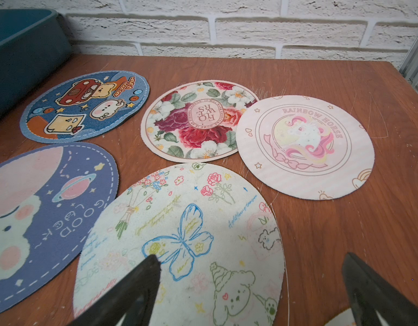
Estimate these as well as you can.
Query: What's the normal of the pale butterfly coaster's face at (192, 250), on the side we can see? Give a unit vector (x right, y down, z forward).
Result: [-0.20, -0.61, -0.77]
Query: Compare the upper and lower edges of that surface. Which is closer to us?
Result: Lower.
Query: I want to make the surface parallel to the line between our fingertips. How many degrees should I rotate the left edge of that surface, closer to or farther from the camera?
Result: Turn it 1 deg closer to the camera.
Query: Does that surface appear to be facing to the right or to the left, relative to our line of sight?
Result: Left.
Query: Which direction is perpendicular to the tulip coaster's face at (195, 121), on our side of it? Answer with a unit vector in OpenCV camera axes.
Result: [-0.19, -0.62, -0.76]
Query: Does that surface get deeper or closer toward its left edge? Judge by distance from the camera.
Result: Deeper.
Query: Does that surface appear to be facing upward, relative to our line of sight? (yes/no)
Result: Yes.
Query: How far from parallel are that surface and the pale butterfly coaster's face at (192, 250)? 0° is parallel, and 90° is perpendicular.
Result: 1 deg.
